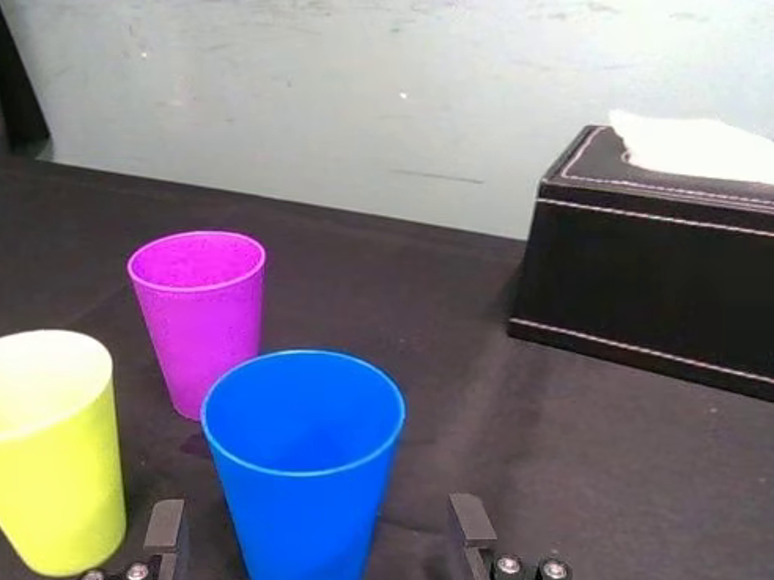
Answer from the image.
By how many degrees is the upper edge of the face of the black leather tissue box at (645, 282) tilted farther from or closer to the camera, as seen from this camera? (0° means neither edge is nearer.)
25 degrees closer to the camera
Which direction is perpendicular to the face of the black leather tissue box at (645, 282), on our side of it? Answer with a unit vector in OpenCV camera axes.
x=-0.40, y=0.43, z=-0.81
